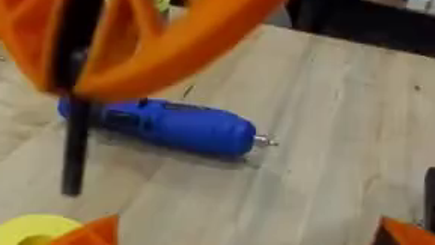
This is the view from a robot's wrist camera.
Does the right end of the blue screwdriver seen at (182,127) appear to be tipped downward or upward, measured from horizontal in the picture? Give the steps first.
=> Ends: right (276,143); left (91,111)
Result: Down.
